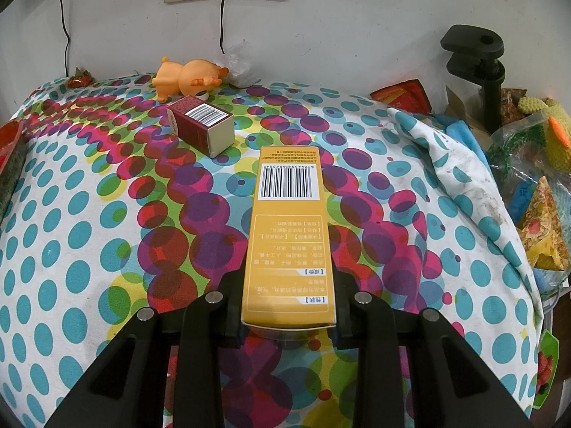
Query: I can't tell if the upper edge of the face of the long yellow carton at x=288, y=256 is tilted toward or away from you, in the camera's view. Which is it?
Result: away from me
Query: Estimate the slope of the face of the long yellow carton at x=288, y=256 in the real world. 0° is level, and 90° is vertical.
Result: 7°
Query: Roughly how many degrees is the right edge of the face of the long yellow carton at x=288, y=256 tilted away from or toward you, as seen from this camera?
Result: 0°
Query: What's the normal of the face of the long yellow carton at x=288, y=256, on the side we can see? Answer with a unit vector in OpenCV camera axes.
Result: [-0.01, -0.52, -0.85]
